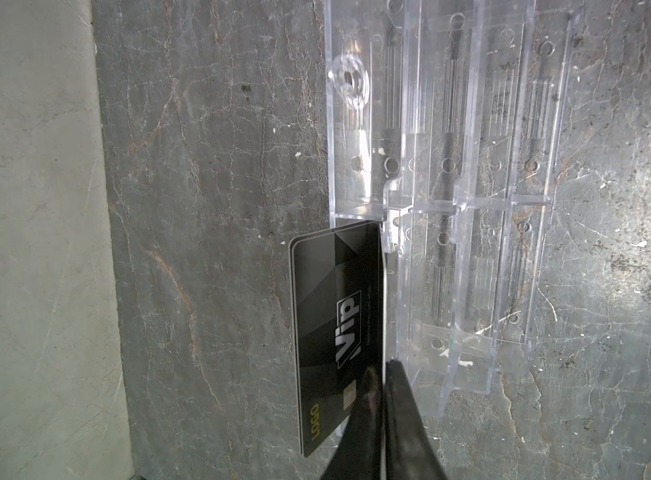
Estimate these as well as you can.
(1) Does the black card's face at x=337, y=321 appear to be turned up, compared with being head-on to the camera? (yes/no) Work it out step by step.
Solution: Normal (right, down, forward): x=0.58, y=0.18, z=-0.79
Result: no
